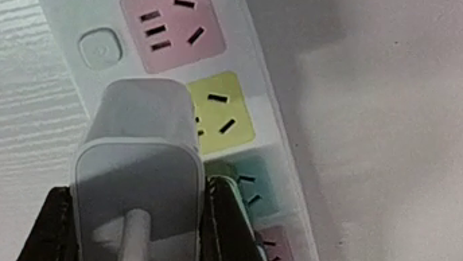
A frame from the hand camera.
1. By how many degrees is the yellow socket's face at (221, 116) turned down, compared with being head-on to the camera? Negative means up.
26
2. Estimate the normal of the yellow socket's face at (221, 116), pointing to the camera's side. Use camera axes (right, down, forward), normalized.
x=0.05, y=0.47, z=-0.88
